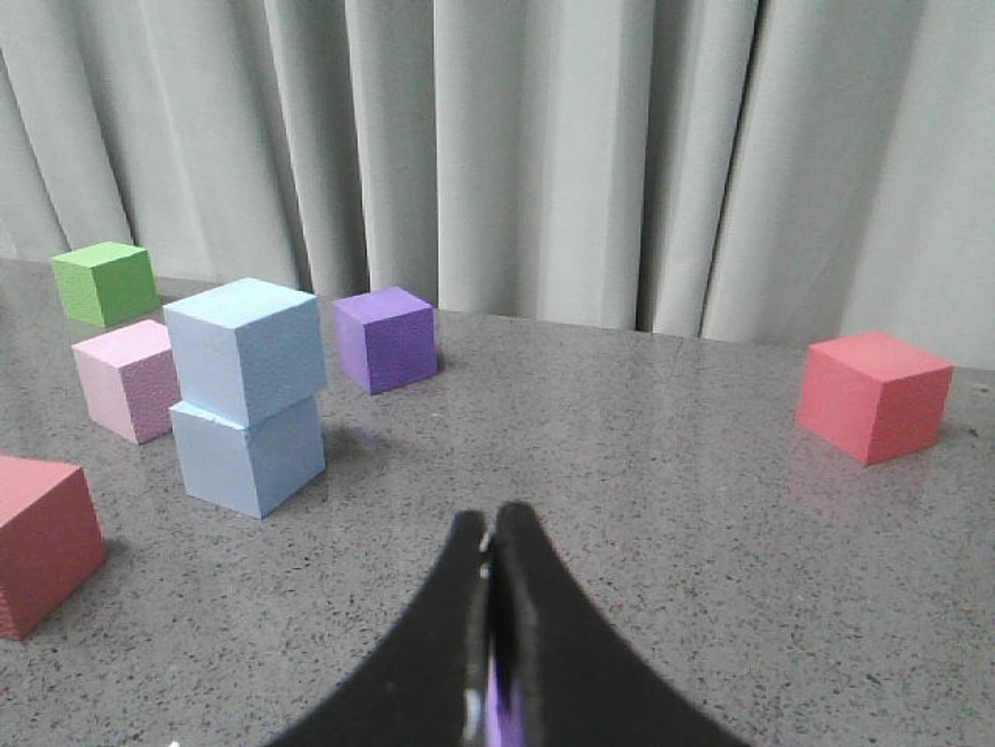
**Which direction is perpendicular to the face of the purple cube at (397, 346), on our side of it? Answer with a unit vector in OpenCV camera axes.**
(0.59, 0.34, -0.74)

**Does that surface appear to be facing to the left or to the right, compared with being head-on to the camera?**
right

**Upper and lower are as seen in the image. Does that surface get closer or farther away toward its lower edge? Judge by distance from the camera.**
farther away

